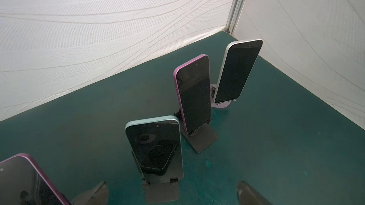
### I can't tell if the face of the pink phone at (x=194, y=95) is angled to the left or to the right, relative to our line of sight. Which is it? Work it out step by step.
Normal (right, down, forward): (0.57, 0.43, -0.70)
Result: right

